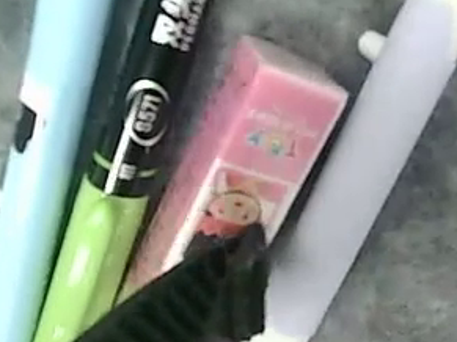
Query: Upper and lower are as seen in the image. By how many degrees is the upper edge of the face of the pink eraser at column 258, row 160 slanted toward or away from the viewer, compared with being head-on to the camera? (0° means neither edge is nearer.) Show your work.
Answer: Normal (right, down, forward): (0.01, 0.42, -0.91)
Result: 24° toward
